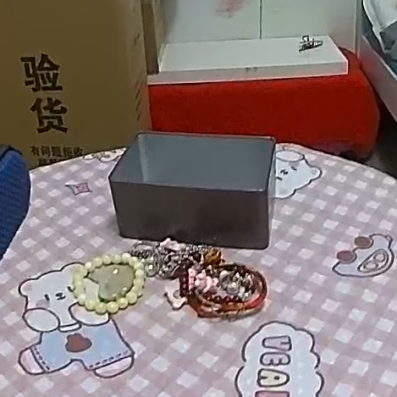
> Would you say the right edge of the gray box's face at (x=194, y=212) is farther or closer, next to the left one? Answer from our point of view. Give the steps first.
Normal (right, down, forward): [-0.20, 0.56, -0.80]
Result: Closer
